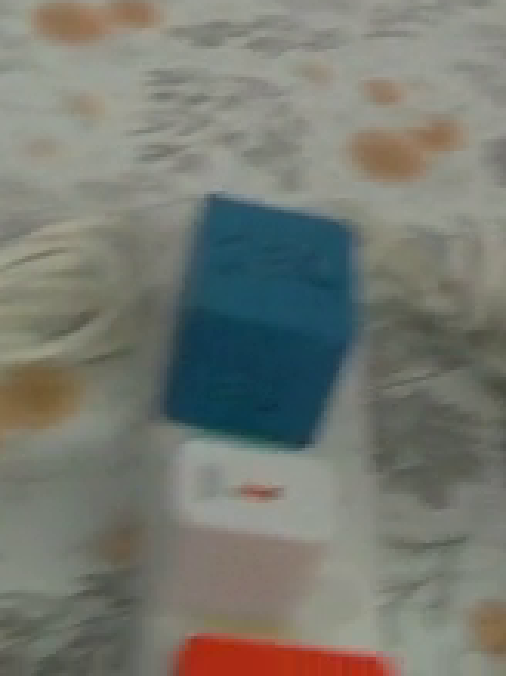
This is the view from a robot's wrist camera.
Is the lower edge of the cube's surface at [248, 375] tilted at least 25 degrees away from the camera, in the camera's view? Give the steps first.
Normal (right, down, forward): (-0.05, 0.71, -0.70)
Result: Yes.
